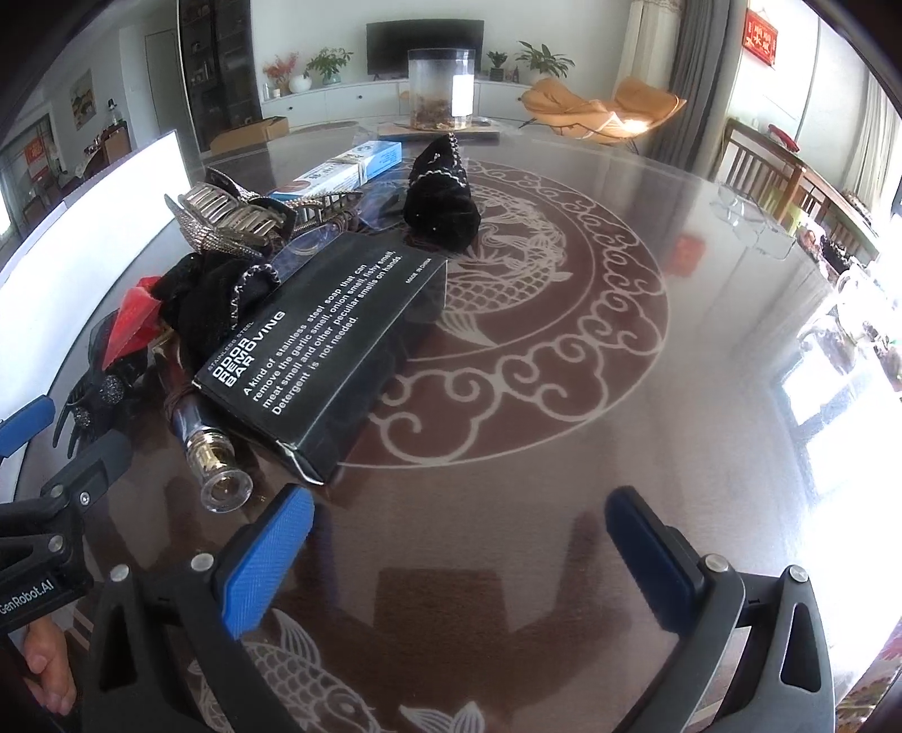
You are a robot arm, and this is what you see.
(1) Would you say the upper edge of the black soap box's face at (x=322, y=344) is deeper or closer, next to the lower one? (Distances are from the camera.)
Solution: deeper
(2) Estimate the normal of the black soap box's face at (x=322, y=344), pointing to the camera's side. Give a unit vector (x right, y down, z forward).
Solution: x=0.05, y=-0.60, z=-0.80
